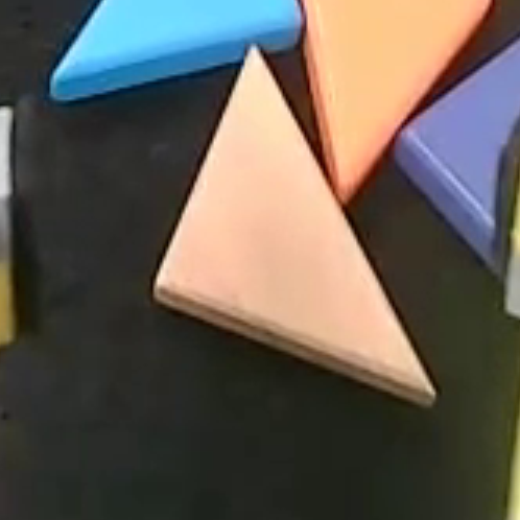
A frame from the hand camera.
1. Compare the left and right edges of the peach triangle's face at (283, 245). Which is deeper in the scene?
the right edge
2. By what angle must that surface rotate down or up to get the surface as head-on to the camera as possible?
turn it 13° down
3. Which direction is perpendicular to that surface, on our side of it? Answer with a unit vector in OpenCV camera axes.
(0.12, -0.21, -0.97)
